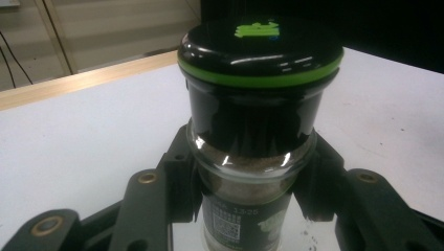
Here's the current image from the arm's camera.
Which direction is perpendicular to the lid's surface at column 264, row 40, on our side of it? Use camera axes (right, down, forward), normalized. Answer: x=0.00, y=-0.76, z=-0.65
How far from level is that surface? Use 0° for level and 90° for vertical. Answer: 3°
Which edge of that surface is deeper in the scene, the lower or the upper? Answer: upper
